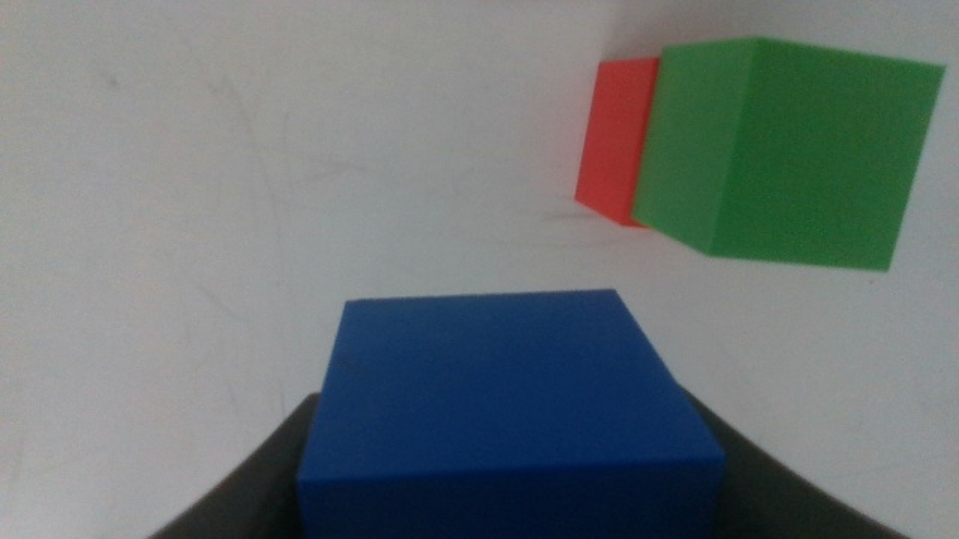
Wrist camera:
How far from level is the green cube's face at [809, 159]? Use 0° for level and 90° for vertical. 4 deg
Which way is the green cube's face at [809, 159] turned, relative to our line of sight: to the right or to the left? right
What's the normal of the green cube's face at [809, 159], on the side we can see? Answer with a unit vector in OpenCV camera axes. (0.13, 0.30, -0.95)
